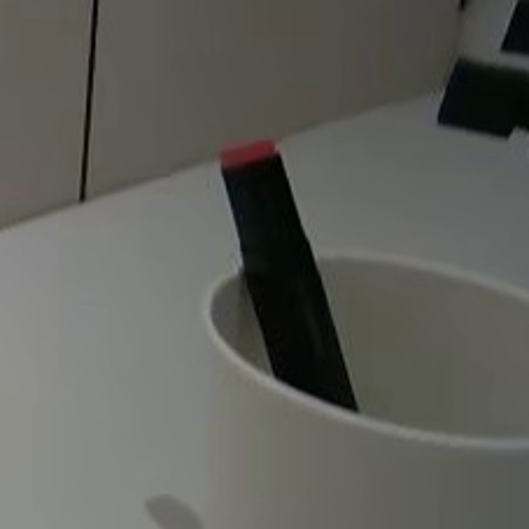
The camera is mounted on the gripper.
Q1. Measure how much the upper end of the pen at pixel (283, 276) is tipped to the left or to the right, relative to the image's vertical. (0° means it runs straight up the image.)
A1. To the left by 16°.

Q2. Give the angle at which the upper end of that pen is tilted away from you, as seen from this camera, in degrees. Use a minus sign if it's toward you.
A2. -7

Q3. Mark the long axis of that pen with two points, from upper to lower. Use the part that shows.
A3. (244, 144) and (323, 415)

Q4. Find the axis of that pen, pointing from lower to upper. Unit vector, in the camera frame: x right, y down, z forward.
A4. x=-0.24, y=-0.96, z=-0.11

